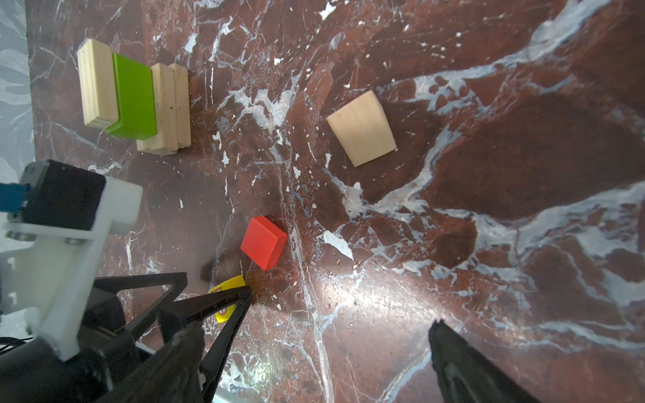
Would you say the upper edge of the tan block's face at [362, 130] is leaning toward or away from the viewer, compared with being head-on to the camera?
Toward
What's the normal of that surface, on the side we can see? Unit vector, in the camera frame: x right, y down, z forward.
[-0.08, 0.69, -0.71]
